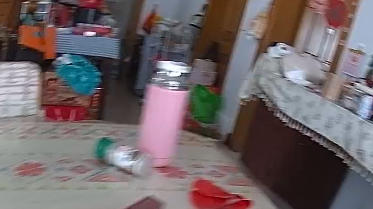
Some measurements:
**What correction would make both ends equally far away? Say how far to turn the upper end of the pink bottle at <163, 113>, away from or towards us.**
turn it 13° away from us

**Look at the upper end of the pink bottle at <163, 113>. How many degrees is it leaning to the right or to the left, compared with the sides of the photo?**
12° to the right

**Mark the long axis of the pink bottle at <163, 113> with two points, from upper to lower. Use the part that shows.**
<174, 61> and <153, 166>

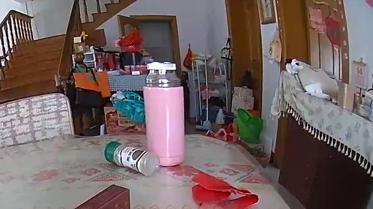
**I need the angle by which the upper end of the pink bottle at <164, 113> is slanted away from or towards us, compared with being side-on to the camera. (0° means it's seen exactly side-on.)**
7° towards us

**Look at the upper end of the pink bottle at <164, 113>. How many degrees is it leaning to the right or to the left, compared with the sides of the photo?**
5° to the left

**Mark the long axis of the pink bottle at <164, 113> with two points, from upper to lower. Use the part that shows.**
<158, 61> and <168, 166>

